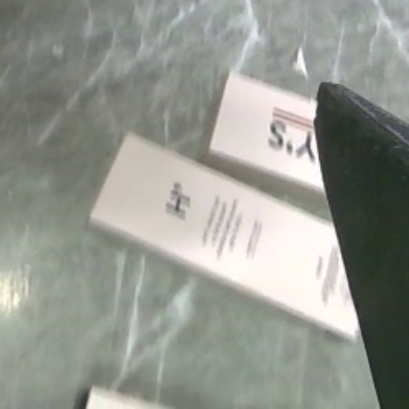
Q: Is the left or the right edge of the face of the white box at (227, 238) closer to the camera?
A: left
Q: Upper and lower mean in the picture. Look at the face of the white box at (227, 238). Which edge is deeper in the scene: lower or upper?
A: upper
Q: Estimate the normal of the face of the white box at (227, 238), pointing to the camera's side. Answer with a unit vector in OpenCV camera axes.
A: [0.24, -0.20, -0.95]
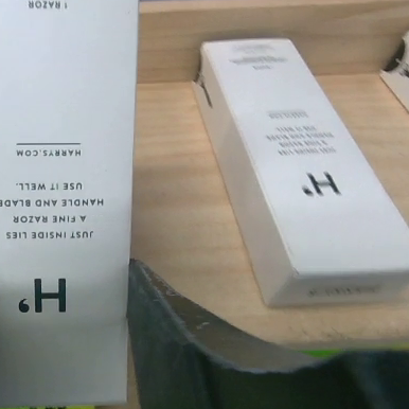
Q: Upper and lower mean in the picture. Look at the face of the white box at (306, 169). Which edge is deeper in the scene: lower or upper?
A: upper
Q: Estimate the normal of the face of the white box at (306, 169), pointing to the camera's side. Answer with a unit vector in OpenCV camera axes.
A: [0.19, -0.61, -0.77]
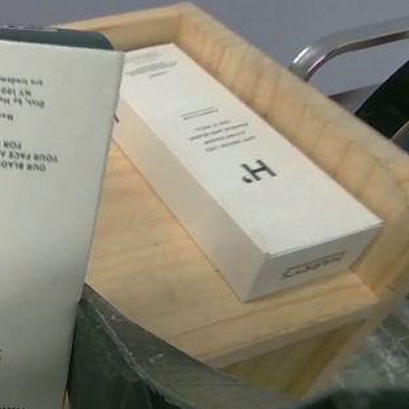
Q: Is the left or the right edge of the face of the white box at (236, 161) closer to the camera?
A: left
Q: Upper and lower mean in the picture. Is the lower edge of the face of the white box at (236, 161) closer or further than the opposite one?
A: closer
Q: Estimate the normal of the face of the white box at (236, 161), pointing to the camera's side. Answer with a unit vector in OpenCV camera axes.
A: [0.21, -0.70, -0.68]
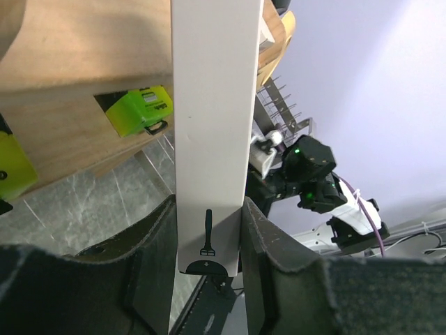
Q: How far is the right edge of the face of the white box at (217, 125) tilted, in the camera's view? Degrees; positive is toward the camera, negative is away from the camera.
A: 1
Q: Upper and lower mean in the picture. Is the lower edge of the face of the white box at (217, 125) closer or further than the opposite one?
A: further
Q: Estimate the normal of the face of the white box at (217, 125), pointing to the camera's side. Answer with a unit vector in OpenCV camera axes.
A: [0.00, 0.40, -0.92]
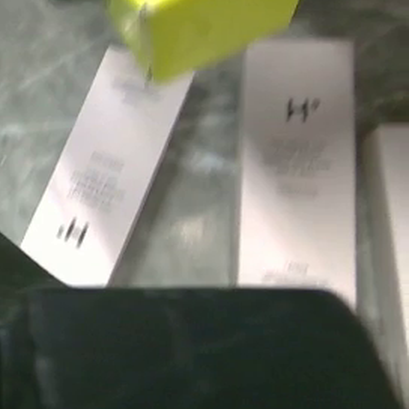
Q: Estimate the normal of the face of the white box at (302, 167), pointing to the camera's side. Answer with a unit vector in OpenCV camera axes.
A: [0.07, -0.16, -0.98]
